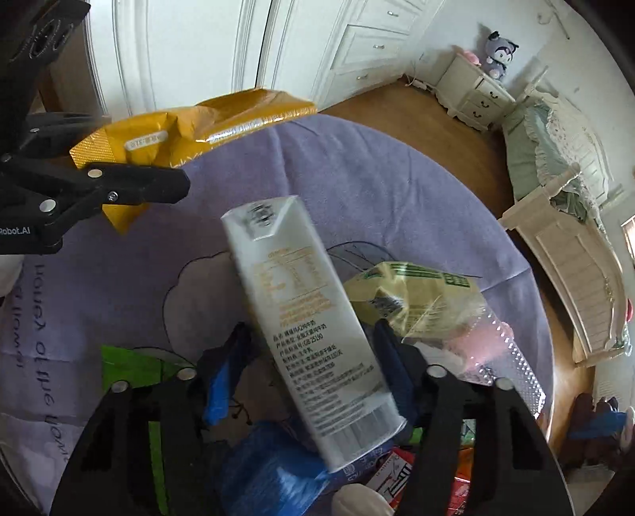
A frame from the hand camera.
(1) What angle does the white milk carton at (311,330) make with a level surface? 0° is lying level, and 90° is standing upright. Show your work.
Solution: Ends: lower (372,457); upper (254,198)
Axis, upper to lower (right, down, forward): [0.42, 0.88, -0.24]
Up: [0.24, -0.38, -0.90]
Result: 1°.
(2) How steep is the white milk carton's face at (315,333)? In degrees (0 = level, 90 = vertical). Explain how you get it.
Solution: Normal (right, down, forward): [0.20, -0.35, -0.92]
Up: [0.24, -0.38, -0.90]
Result: 3°.
